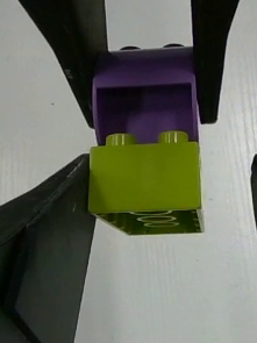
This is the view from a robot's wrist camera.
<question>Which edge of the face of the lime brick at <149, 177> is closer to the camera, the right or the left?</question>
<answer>the right edge</answer>
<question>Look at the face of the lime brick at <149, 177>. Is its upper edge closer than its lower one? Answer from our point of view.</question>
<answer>no</answer>
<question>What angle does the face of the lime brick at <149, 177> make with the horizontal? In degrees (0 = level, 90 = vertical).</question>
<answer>9 degrees</answer>
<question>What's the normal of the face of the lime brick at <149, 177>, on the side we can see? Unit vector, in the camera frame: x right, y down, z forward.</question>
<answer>(-0.20, -0.17, -0.97)</answer>
